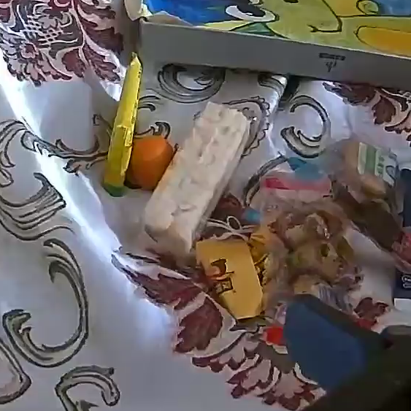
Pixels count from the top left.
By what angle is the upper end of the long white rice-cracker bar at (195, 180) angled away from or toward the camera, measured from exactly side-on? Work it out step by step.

Ends: upper (231, 106); lower (157, 252)
Axis, lower to upper (right, down, forward): x=0.33, y=-0.70, z=0.63
Result: 42° away

